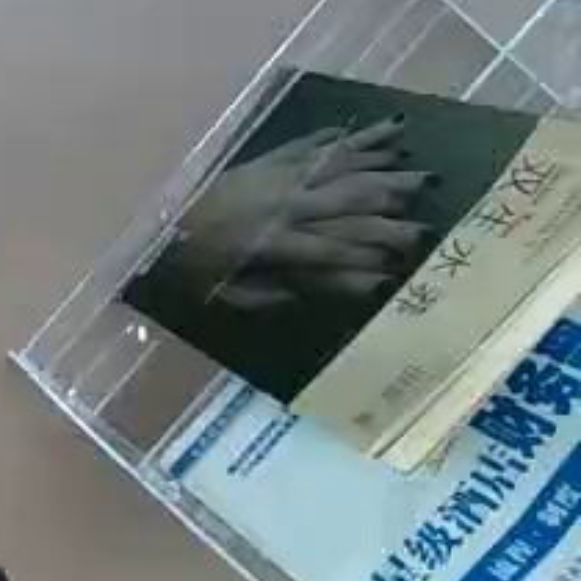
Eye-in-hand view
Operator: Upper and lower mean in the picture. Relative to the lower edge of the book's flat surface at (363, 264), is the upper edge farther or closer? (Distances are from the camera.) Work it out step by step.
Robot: Normal (right, down, forward): [-0.55, -0.53, -0.65]
Result: Farther
